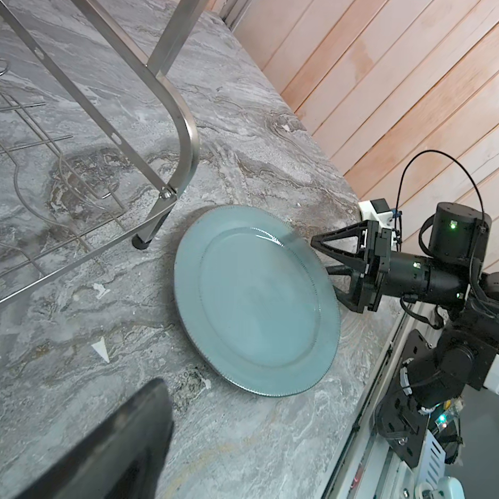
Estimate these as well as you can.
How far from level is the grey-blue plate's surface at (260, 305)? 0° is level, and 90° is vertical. 1 deg
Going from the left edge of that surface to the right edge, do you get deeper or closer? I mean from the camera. Deeper
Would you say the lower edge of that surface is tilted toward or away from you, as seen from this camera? Toward
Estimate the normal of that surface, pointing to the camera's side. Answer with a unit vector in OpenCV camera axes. (0.51, -0.51, -0.69)
